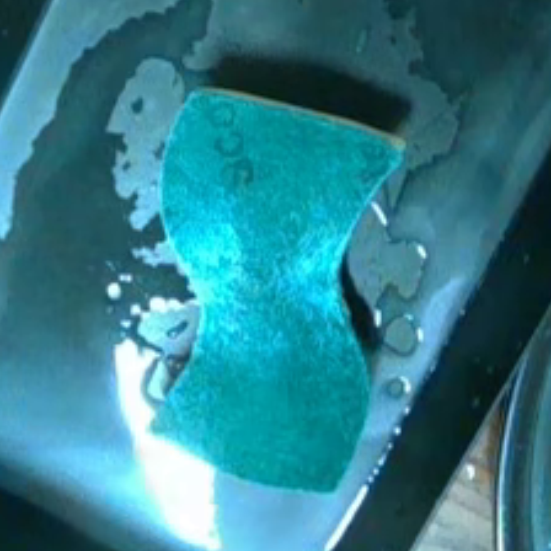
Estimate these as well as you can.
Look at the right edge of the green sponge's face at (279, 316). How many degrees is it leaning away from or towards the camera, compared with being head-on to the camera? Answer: 0°
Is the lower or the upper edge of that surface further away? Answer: lower
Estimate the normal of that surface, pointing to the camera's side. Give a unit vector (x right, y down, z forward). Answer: (0.00, 0.25, -0.97)
